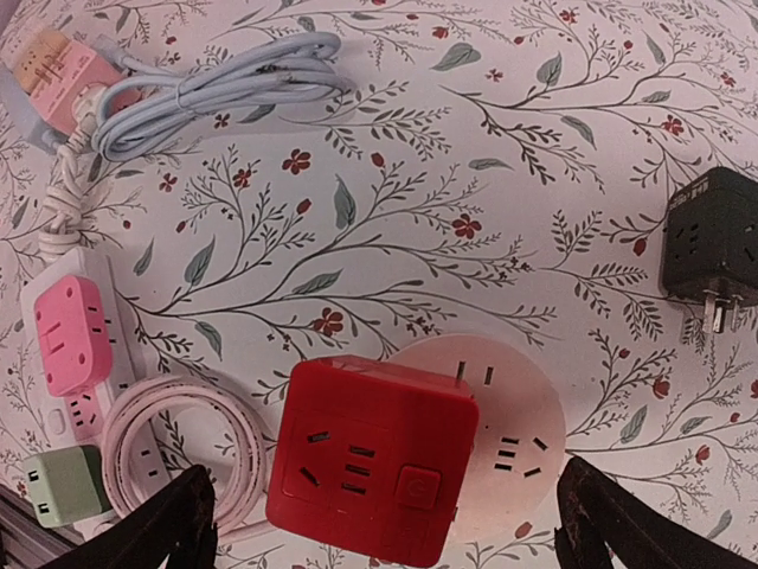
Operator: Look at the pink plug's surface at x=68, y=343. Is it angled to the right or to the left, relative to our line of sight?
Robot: to the left
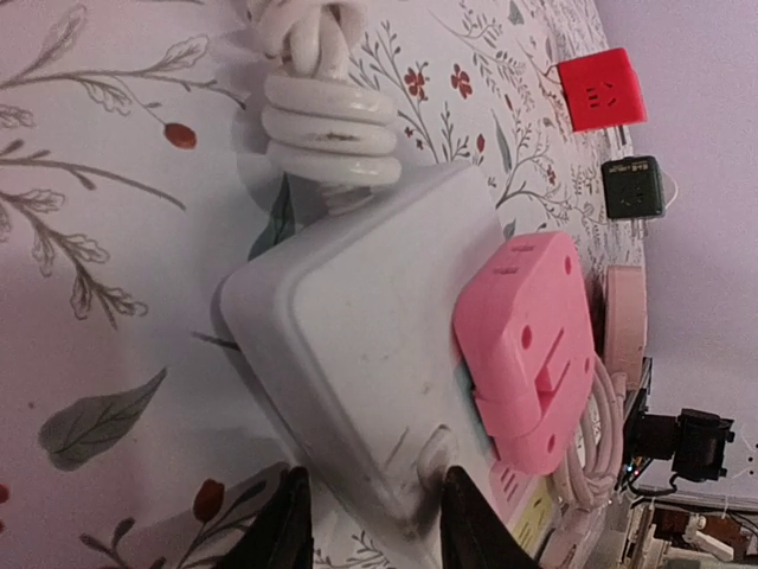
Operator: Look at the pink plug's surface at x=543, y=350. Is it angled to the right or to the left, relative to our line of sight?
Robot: to the right
